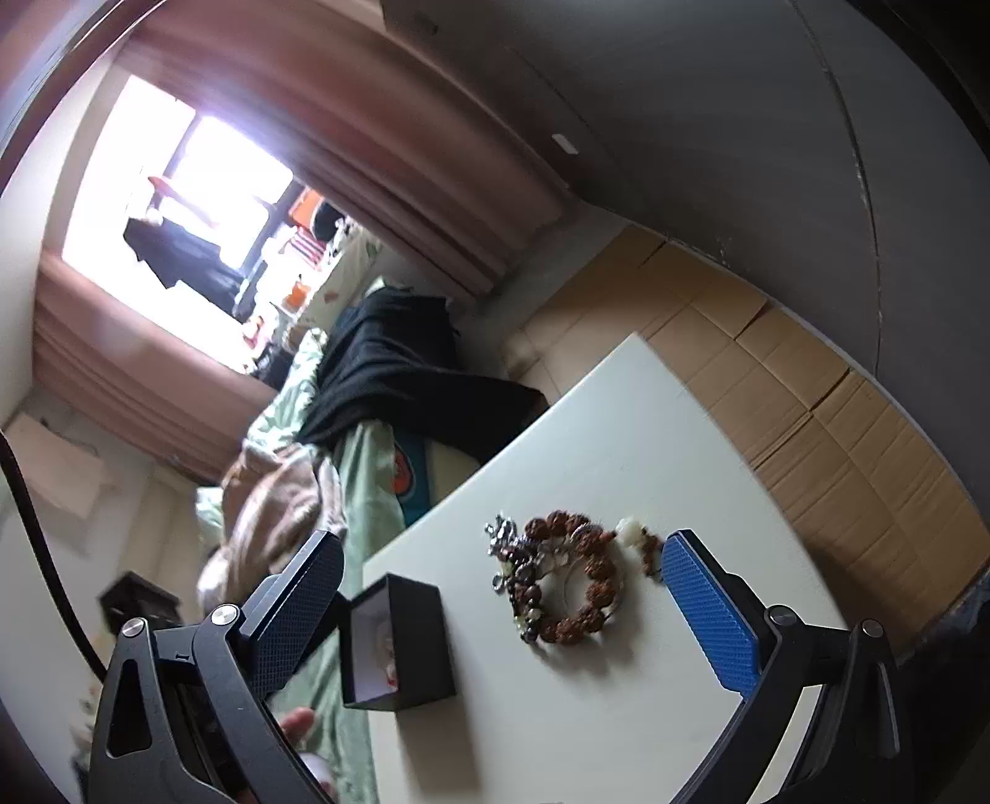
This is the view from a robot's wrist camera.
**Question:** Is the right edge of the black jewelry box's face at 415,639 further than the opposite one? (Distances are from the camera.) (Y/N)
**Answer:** Y

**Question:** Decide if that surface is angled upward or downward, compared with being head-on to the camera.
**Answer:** Upward

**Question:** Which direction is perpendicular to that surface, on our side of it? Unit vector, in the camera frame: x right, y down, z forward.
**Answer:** x=0.69, y=-0.65, z=-0.31

